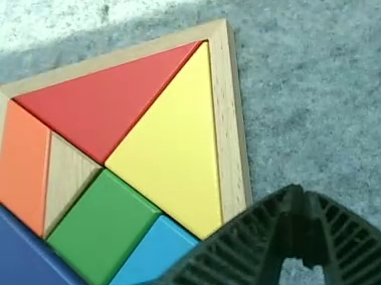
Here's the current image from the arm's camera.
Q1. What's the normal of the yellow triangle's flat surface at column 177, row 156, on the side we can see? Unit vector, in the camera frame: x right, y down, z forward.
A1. x=-0.46, y=-0.37, z=-0.81

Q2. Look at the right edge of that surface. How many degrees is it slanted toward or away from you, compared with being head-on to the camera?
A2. Toward by 31 deg.

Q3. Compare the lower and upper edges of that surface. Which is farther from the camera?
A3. Upper.

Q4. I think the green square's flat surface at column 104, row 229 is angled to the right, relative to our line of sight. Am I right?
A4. No.

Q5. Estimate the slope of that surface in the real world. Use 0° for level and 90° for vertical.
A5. 1 deg.

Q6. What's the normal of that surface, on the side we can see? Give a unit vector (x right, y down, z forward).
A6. x=-0.48, y=-0.34, z=-0.81

